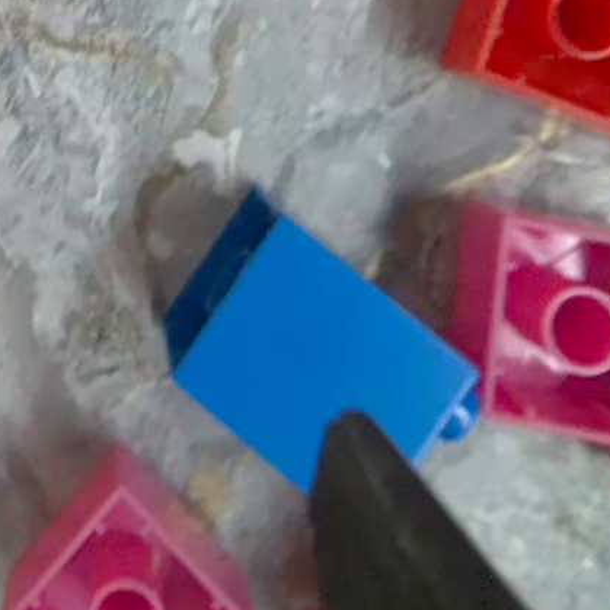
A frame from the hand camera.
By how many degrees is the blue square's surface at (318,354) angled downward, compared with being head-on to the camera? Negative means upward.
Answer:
18
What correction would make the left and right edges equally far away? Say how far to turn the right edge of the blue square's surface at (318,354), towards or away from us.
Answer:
Turn it 11° towards us
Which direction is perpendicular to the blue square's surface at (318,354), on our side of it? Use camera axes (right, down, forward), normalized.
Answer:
x=0.18, y=0.26, z=-0.95
